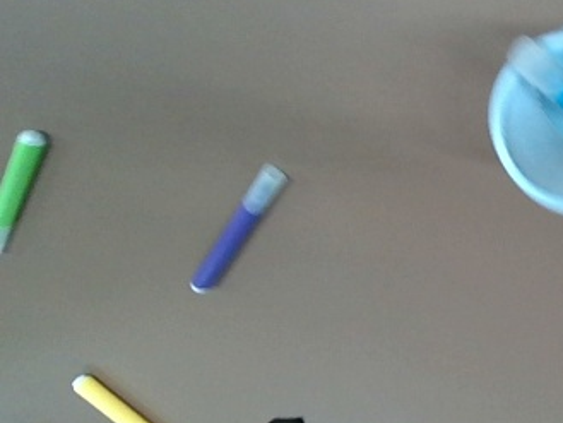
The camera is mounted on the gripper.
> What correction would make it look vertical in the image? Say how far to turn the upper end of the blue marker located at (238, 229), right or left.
Turn it left by 34 deg.
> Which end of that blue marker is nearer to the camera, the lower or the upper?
Upper.
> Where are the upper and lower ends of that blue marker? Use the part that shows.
(278, 169) and (196, 292)
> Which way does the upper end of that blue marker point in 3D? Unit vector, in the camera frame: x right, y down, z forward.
[0.43, -0.67, -0.60]
